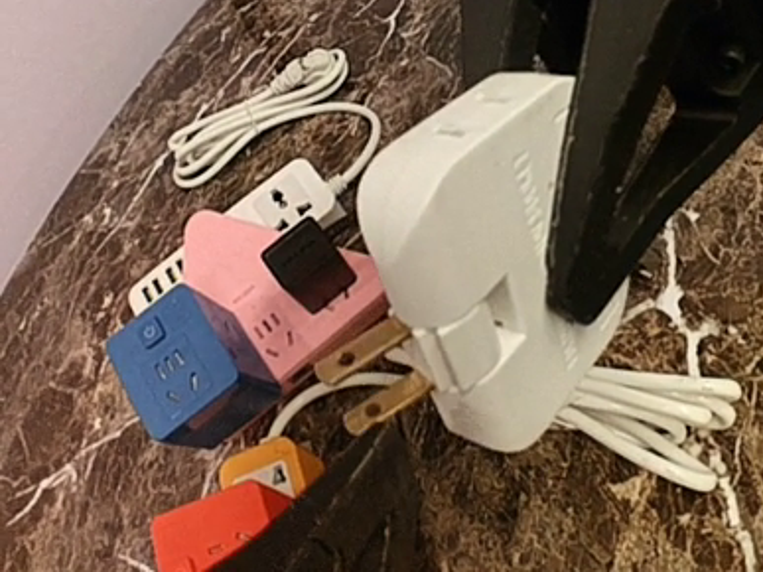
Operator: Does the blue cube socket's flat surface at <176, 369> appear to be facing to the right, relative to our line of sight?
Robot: no
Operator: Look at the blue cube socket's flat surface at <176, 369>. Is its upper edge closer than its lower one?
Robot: no
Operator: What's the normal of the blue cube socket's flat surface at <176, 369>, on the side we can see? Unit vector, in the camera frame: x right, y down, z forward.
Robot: (-0.22, -0.26, -0.94)
